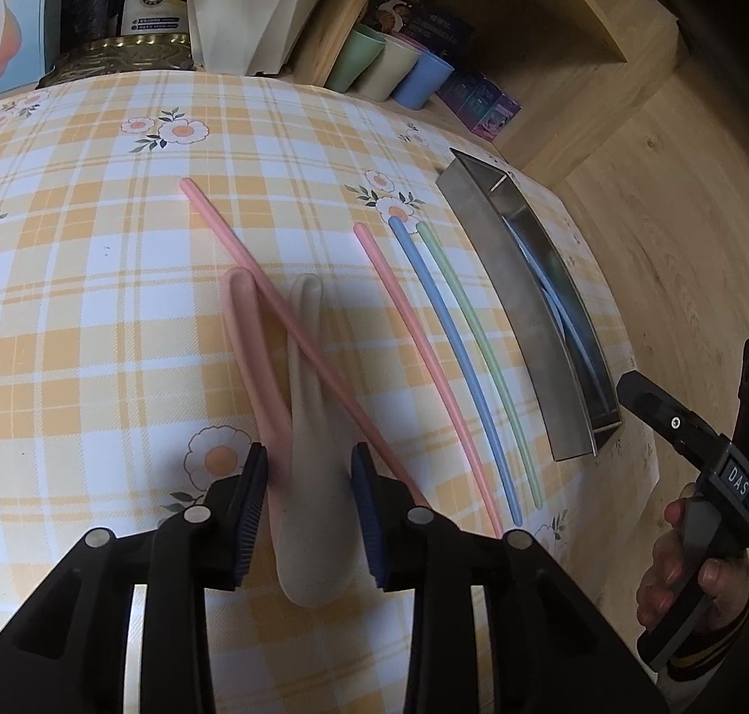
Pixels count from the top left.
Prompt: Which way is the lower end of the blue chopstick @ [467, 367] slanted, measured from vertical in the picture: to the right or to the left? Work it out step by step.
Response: Ends: lower [518, 526]; upper [391, 216]
Result: right

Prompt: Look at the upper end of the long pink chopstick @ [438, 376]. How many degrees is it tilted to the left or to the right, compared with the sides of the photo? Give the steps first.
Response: Ends: upper [356, 223]; lower [501, 537]
Result: left by 25 degrees

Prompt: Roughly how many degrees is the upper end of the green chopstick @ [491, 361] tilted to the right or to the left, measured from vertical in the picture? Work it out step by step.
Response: Ends: upper [419, 223]; lower [540, 508]
Result: left by 23 degrees

